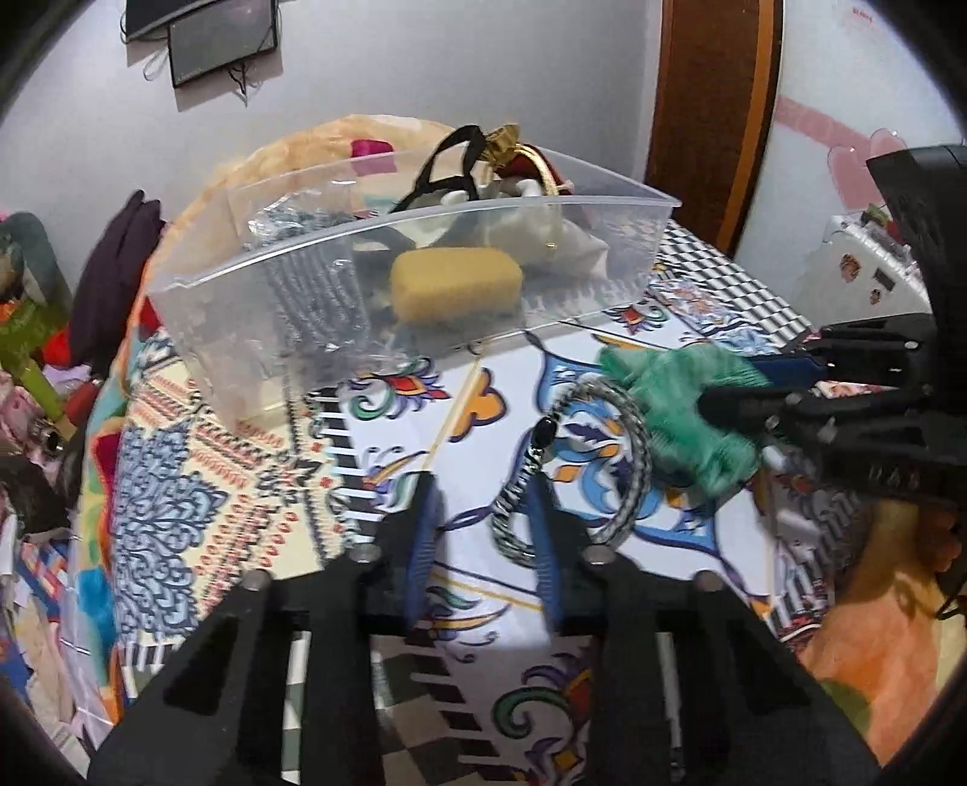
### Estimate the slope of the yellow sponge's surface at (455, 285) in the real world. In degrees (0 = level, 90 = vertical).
86°

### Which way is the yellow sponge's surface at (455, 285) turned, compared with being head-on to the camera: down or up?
Down

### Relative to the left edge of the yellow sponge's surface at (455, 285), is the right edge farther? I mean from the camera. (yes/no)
Yes

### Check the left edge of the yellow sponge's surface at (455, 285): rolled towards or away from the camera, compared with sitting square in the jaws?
Towards the camera

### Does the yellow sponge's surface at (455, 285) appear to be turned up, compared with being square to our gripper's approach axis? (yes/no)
No

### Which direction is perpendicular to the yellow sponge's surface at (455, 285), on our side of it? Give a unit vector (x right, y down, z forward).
(0.43, 0.71, -0.56)

